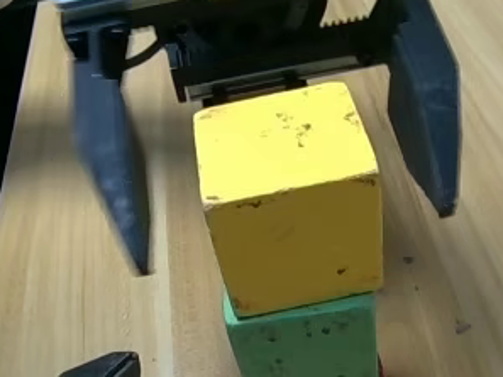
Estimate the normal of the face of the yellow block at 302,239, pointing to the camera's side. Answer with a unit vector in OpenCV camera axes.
x=0.10, y=0.58, z=-0.81
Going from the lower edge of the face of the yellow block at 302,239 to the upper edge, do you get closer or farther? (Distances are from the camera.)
Closer.
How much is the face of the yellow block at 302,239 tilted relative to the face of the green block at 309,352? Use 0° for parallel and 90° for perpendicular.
2°.
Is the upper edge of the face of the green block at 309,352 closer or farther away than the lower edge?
Closer.
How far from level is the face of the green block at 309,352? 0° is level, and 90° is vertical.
90°.
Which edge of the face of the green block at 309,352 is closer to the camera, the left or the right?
Left.
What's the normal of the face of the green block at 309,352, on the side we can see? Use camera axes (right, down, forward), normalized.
x=0.08, y=0.61, z=-0.79
